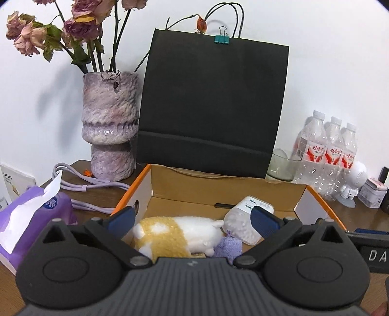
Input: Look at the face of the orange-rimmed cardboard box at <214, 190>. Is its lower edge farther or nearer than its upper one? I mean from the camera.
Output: farther
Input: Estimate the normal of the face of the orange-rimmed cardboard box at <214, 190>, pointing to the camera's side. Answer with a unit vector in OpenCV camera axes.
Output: (-0.06, 0.35, -0.94)
